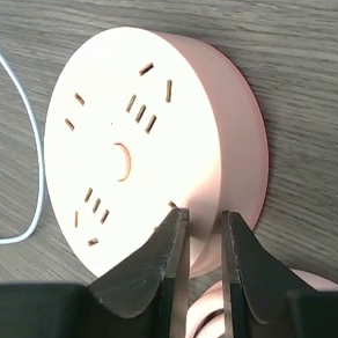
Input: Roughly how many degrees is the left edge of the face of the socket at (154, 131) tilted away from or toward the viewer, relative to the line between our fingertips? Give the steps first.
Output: Normal (right, down, forward): x=-0.69, y=0.08, z=-0.72
Line between the fingertips: x=1.00, y=0.01, z=-0.10
Result: 38 degrees away from the viewer
